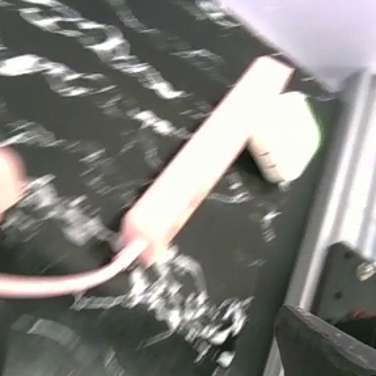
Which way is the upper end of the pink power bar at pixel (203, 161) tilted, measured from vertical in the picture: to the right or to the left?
To the right
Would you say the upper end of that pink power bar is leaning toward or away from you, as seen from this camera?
Away from me
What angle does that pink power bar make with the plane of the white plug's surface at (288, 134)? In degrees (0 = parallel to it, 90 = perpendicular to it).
4 deg
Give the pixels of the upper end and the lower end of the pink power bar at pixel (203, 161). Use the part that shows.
(277, 57) and (135, 257)
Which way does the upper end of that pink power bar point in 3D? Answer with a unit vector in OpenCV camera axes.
(0.46, -0.65, 0.61)
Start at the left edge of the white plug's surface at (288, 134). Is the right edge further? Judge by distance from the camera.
Yes
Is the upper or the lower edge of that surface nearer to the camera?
The lower edge
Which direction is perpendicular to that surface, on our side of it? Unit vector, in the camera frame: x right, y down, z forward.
(0.65, -0.14, -0.75)
